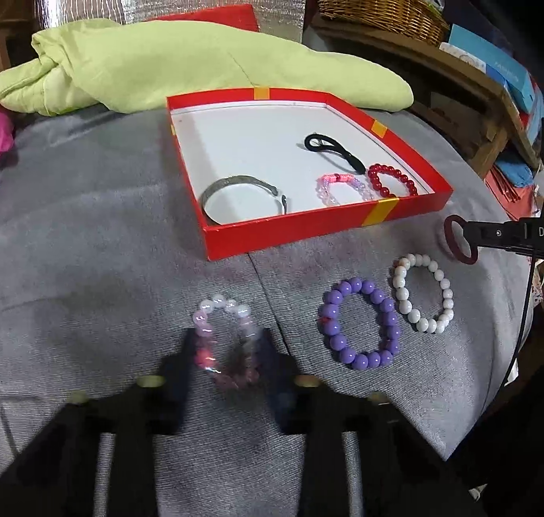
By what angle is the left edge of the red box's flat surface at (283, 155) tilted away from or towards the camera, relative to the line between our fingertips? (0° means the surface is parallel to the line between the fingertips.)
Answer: Away by 2°.
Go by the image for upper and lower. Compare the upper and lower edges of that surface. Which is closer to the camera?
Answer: Lower.
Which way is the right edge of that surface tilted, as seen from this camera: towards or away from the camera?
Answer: Away.
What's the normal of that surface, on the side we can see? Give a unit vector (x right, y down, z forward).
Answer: x=0.13, y=-0.57, z=-0.81
